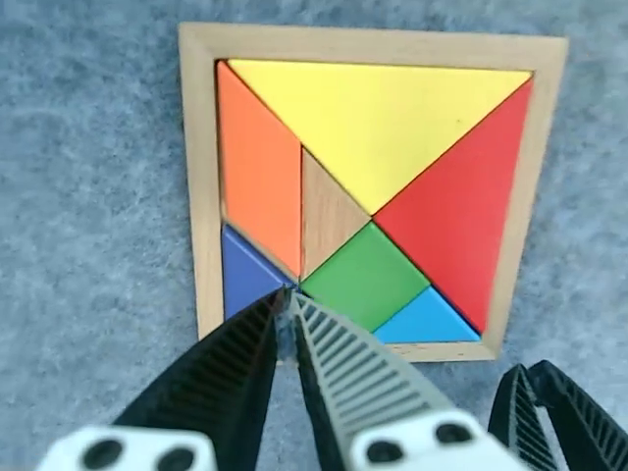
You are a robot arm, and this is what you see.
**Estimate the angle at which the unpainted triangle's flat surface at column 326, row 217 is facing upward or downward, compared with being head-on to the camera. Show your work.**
Normal (right, down, forward): [0.06, 0.31, -0.95]
Result: 16 degrees downward.

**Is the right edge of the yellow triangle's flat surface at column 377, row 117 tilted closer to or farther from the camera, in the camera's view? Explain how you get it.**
Normal (right, down, forward): [0.10, 0.29, -0.95]
Result: Farther from the camera.

